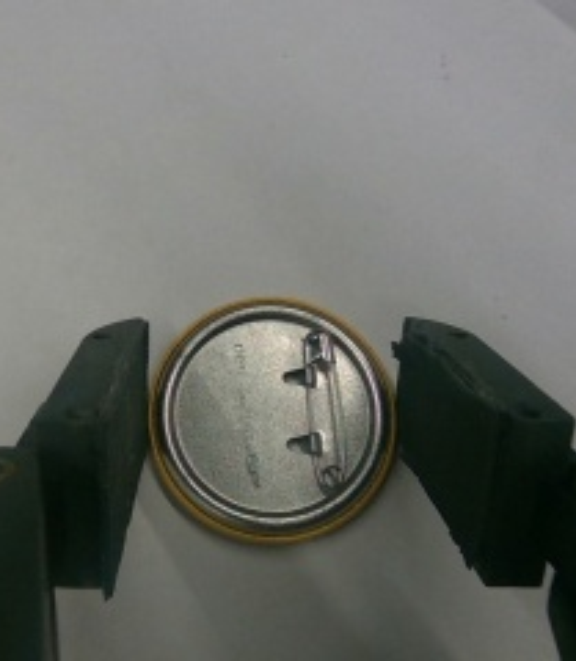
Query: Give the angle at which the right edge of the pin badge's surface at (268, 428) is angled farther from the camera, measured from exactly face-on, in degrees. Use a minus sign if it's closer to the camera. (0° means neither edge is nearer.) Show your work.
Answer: Normal (right, down, forward): x=0.09, y=-0.34, z=-0.94
Result: 4
